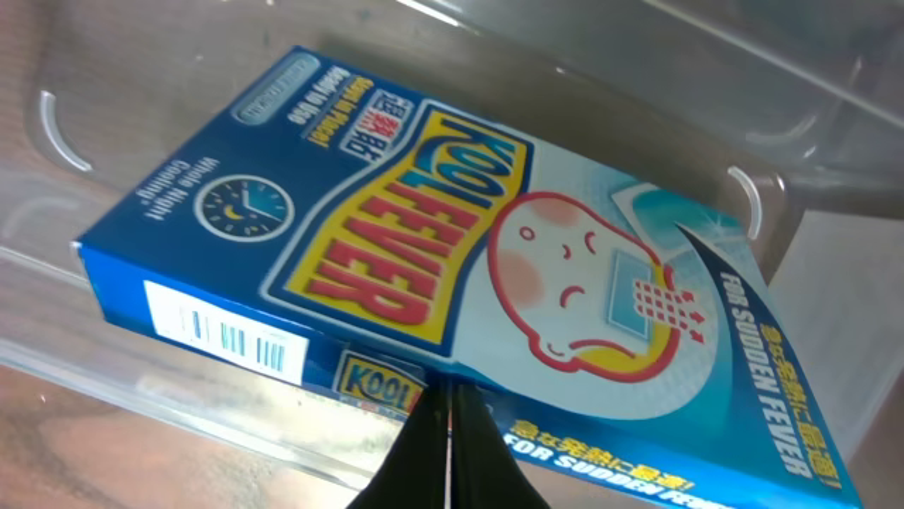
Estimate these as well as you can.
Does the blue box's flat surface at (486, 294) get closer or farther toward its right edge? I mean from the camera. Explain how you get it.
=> Normal (right, down, forward): x=0.30, y=-0.62, z=-0.73
Result: Farther.
